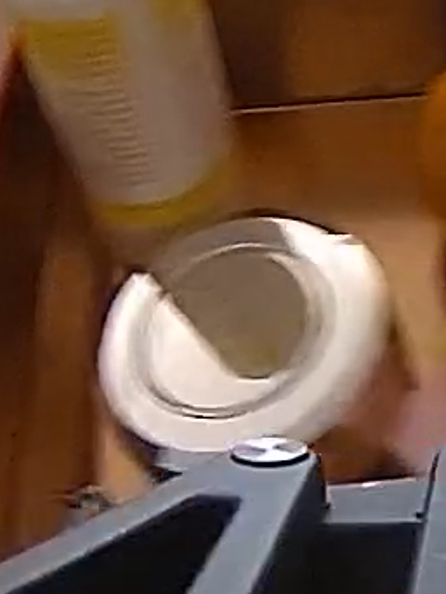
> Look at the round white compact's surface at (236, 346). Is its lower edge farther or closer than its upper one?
closer
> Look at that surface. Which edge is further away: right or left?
left
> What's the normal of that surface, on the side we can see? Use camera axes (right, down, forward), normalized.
x=-0.31, y=-0.58, z=-0.75
